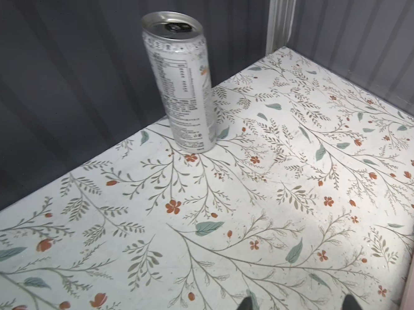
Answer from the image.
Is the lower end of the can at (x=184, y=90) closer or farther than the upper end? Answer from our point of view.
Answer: farther
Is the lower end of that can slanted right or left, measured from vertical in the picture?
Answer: right
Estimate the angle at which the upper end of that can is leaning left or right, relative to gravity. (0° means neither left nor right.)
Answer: 0 degrees
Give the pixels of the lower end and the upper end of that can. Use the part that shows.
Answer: (x=199, y=152) and (x=166, y=11)
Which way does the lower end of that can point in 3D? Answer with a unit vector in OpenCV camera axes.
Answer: (0.11, 0.68, 0.72)
